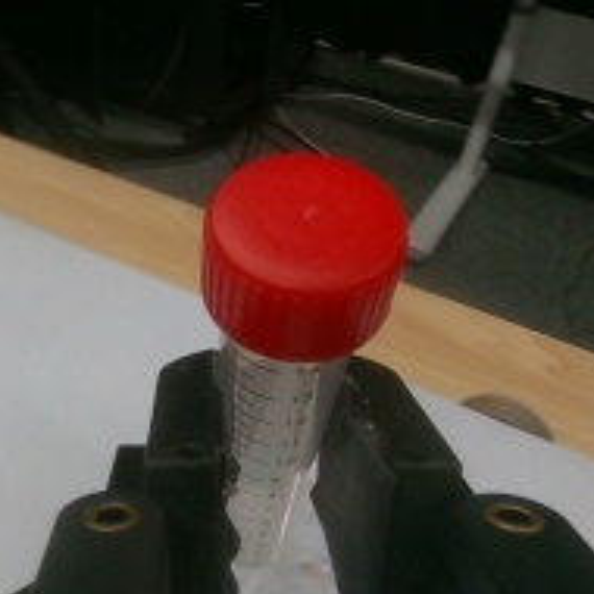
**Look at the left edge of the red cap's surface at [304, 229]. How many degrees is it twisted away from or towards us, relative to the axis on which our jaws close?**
1 deg towards us

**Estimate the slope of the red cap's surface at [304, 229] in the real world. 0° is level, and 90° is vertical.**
10 deg

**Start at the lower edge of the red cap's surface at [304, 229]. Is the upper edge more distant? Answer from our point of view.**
yep

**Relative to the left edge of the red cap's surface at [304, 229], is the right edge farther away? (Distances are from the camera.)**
yep

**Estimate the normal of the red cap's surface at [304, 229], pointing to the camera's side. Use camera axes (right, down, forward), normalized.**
(0.13, -0.61, -0.78)

